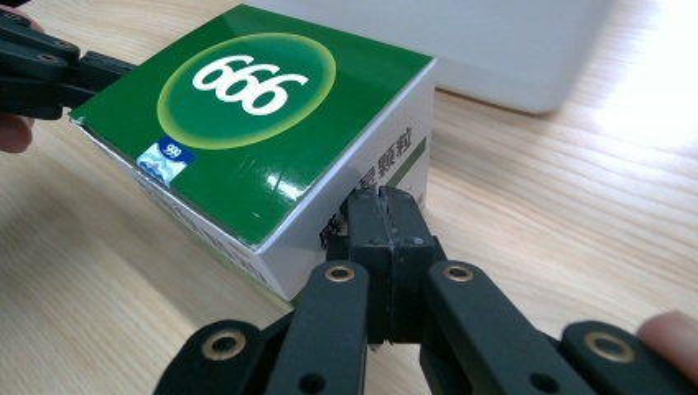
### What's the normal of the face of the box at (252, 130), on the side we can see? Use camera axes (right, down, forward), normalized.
[-0.10, -0.55, -0.83]

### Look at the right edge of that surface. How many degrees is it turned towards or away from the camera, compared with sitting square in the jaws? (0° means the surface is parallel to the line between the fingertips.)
6° towards the camera

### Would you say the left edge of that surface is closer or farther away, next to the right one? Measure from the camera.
farther away

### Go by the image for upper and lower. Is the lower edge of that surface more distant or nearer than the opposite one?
nearer

